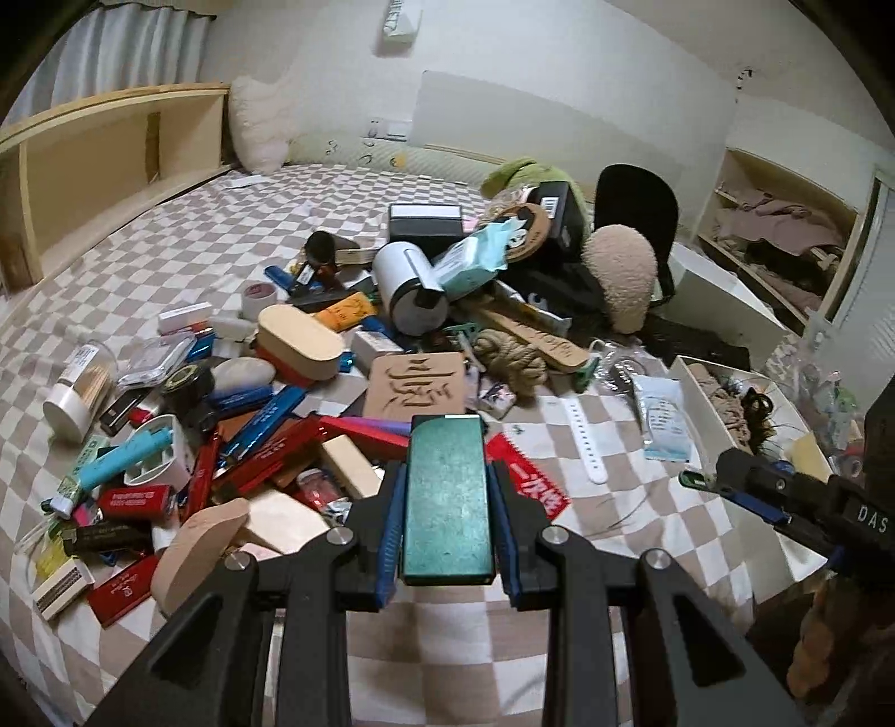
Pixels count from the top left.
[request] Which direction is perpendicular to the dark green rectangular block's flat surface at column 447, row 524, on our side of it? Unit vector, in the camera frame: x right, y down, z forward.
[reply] [-0.13, -0.78, -0.62]
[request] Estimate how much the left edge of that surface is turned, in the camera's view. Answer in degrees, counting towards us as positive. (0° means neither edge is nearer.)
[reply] -8
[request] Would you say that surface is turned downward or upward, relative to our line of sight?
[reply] up
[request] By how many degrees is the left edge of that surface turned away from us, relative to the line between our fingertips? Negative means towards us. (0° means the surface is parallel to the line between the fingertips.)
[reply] 8
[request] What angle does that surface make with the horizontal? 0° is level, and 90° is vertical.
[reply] 19°
